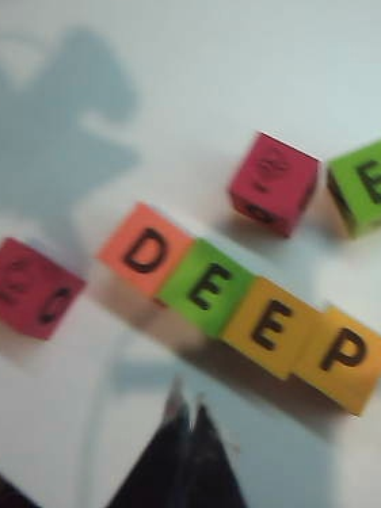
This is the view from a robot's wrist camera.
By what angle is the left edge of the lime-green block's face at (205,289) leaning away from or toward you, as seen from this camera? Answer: away by 7 degrees
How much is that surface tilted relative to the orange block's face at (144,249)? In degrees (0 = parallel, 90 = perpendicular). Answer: 0 degrees
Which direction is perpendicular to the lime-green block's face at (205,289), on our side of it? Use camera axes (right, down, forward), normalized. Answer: [-0.15, -0.19, -0.97]
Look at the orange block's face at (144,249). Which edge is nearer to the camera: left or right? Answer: right
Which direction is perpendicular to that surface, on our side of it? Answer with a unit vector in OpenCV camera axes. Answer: [-0.14, -0.19, -0.97]
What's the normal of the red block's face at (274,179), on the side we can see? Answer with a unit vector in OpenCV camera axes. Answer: [-0.17, -0.19, -0.97]
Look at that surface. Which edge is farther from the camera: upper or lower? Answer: upper
